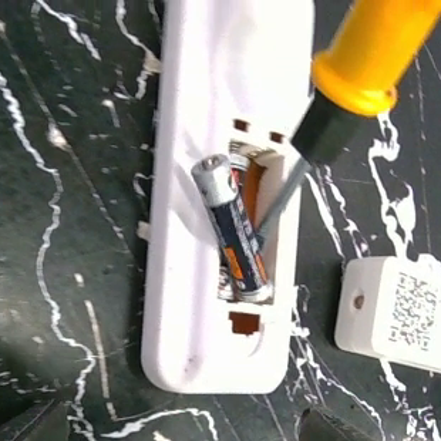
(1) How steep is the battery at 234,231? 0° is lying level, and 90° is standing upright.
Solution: 7 deg
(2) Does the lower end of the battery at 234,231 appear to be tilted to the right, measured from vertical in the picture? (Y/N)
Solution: Y
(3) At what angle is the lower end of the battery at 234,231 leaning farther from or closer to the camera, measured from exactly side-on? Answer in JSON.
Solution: {"direction": "farther", "degrees": 17}
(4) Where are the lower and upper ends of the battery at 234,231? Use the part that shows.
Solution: 259,303 and 207,157
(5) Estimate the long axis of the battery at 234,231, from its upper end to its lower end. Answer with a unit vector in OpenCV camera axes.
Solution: x=0.33, y=0.90, z=0.26
